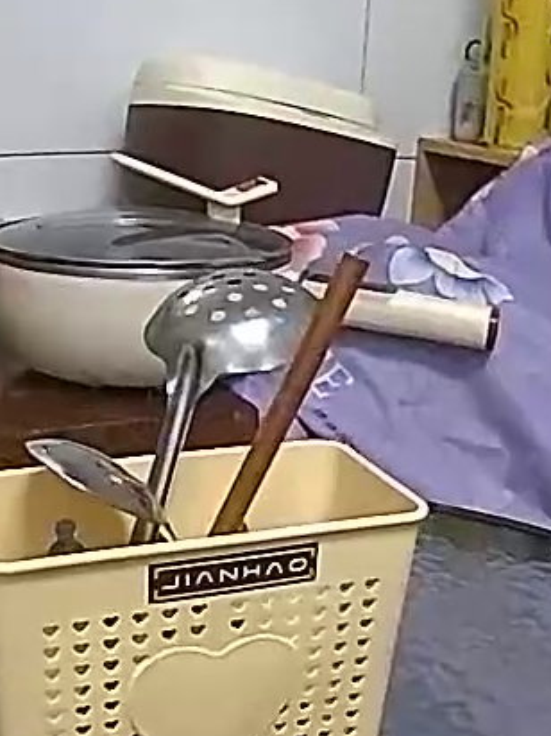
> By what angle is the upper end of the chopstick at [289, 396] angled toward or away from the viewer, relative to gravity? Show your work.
Ends: upper [359, 255]; lower [220, 538]
Axis, lower to upper (right, down, forward): x=0.43, y=-0.89, z=-0.16
Up: x=0.06, y=-0.96, z=-0.27
Result: Away by 6°.
